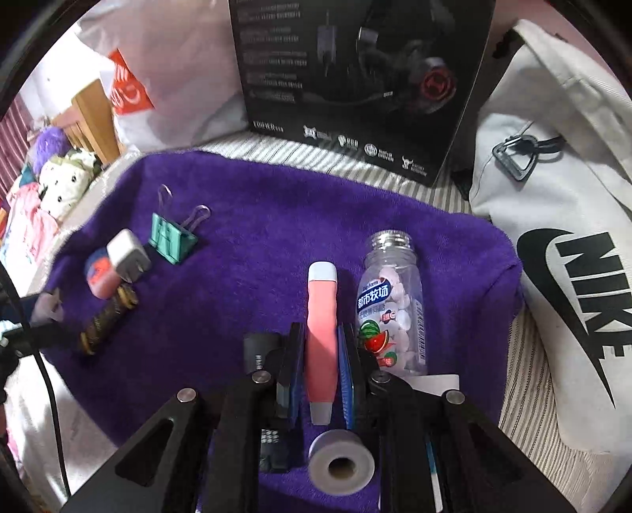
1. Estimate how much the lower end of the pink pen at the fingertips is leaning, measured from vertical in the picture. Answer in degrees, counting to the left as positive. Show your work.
Ends: lower (321, 425); upper (322, 261)
Result: 0
